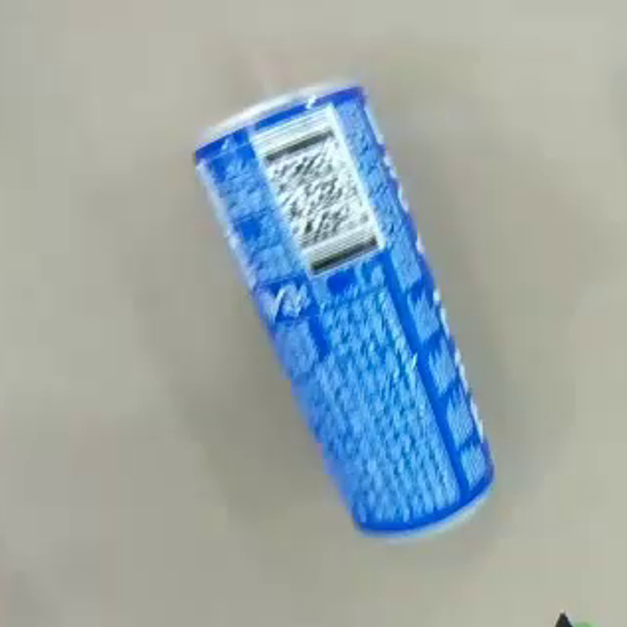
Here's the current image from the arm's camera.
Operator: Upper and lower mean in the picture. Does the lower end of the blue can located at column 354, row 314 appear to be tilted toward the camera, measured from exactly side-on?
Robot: No.
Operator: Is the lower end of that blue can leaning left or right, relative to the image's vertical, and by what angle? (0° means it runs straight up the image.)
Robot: 20° right.
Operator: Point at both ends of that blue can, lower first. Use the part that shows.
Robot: column 431, row 530 and column 272, row 100
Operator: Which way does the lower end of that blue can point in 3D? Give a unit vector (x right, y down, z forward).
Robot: x=0.35, y=0.91, z=0.20
